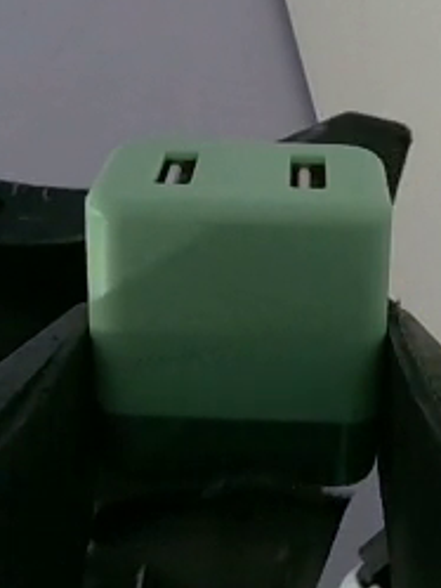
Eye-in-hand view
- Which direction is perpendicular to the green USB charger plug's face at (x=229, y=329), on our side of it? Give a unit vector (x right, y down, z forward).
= [-0.11, 0.39, -0.92]
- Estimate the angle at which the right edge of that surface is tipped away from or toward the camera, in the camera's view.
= 7 degrees toward.
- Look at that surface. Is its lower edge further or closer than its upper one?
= Further.
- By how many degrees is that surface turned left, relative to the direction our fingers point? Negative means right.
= 3
